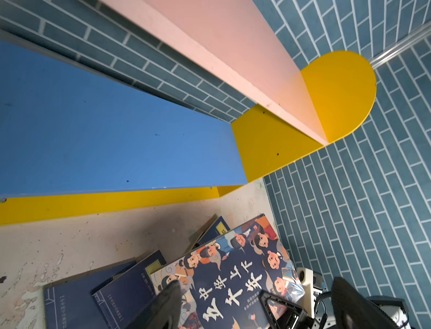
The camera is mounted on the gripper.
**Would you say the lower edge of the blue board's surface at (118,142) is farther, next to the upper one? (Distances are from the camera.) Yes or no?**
No.

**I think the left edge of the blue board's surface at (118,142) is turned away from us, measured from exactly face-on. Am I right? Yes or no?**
No.

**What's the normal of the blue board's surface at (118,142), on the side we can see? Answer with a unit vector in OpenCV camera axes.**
(0.65, -0.40, -0.65)

